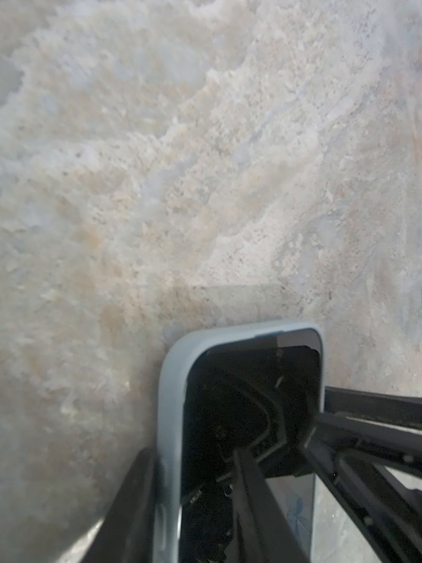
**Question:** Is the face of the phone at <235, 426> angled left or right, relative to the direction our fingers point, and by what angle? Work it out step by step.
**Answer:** Normal (right, down, forward): [0.61, 0.07, -0.79]
Fingers: [-0.06, -0.46, 0.89]
Result: 36 deg right.

